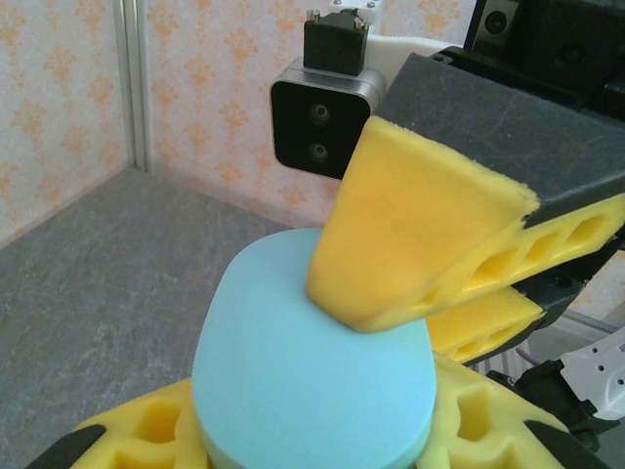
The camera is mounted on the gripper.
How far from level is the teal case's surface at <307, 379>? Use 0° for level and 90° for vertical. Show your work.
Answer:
Normal (right, down, forward): x=0.06, y=-0.74, z=-0.67
Up: x=0.22, y=-0.75, z=-0.62
Result: 9 degrees
